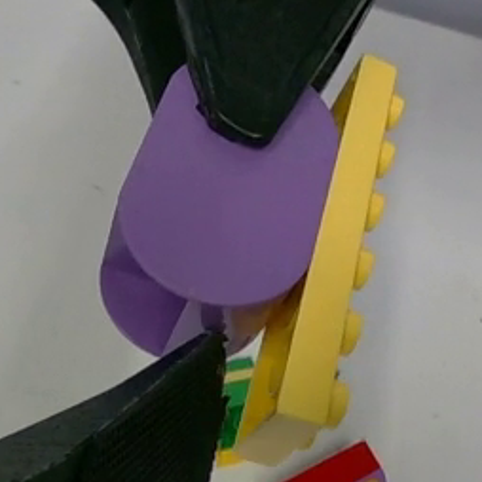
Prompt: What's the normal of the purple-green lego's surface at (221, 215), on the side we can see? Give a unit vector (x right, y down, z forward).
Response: [0.24, -0.44, -0.87]

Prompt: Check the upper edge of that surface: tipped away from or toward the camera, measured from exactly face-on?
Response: away

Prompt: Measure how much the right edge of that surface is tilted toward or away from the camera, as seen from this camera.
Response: away by 14 deg

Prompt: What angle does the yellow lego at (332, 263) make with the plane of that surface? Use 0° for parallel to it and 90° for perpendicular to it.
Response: 1 deg

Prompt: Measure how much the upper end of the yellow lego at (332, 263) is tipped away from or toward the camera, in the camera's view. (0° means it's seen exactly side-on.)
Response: away by 32 deg

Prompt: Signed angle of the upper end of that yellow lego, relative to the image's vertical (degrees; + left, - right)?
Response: -15

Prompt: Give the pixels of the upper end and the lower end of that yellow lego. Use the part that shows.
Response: (387, 62) and (278, 467)

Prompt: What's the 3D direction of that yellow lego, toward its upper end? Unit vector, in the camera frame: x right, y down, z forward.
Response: [0.29, -0.83, 0.48]

